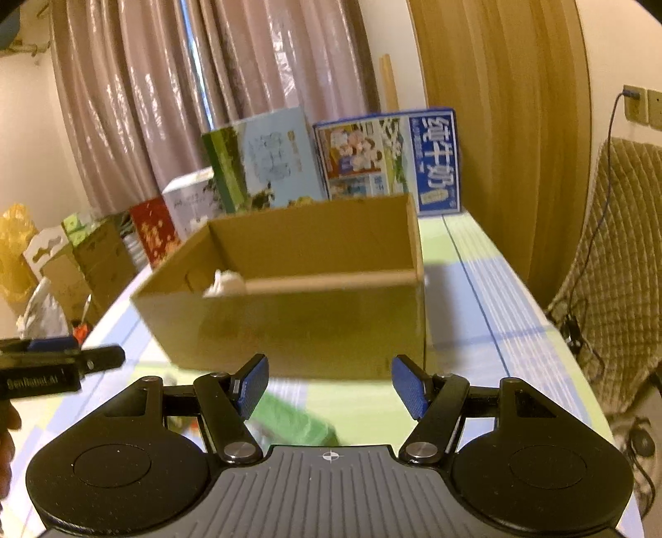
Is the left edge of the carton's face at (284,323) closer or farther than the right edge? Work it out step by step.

Normal (right, down, forward): (-0.17, 0.55, -0.81)
Result: Farther

